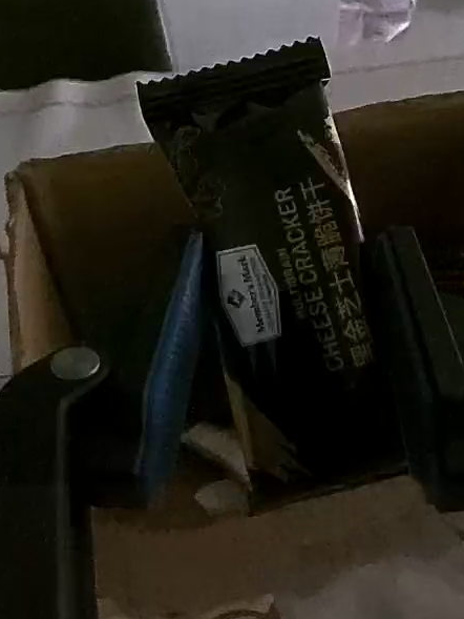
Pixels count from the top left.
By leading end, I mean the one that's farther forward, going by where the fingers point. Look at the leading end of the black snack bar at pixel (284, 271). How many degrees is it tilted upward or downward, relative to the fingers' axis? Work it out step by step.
Ends: upper (244, 53); lower (326, 486)
Axis, lower to upper (right, down, forward): x=-0.16, y=-0.98, z=0.09
Fingers: x=0.07, y=-0.58, z=0.81
Result: up by 50 deg

